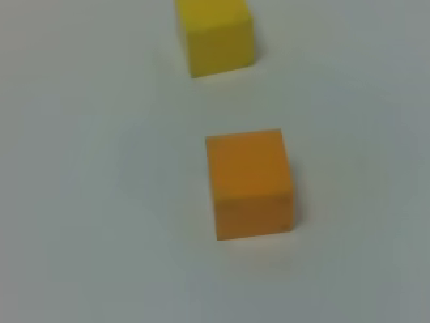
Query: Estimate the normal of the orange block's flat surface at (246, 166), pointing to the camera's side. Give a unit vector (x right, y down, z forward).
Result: [-0.05, -0.58, -0.81]
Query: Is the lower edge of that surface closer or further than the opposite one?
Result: closer
